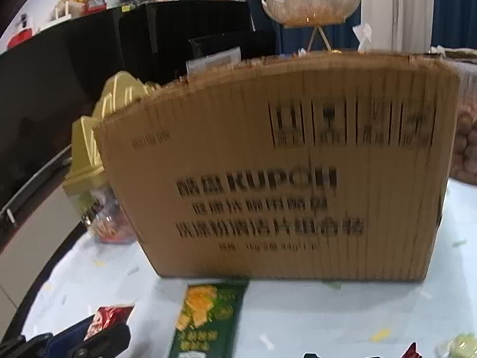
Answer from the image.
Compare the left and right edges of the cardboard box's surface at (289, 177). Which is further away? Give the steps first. Normal (right, down, forward): x=-0.34, y=0.49, z=-0.80
Result: the left edge
